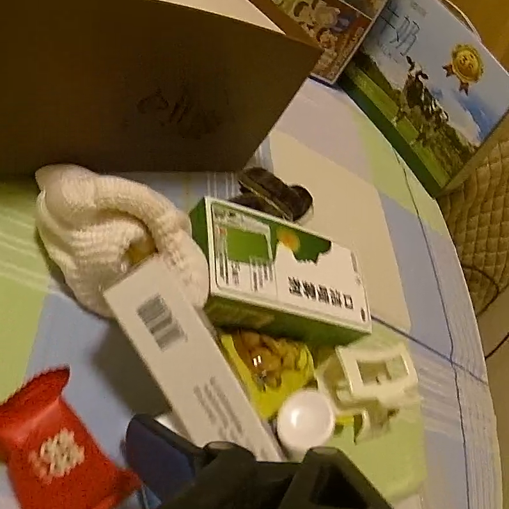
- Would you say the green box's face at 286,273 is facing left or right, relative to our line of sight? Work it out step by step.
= Normal (right, down, forward): (0.55, -0.45, -0.70)
Result: right
